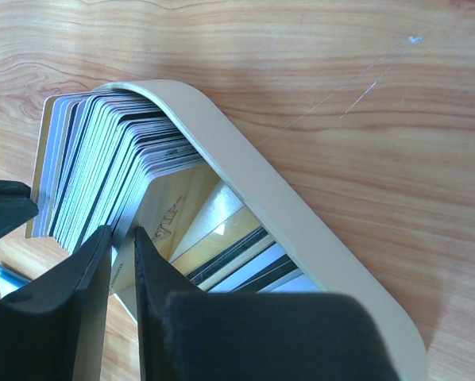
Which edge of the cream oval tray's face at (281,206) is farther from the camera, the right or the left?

Right

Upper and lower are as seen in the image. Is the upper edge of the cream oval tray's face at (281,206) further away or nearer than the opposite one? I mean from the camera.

Further away

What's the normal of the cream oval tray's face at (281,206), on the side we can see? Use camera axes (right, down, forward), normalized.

(0.69, -0.57, -0.45)

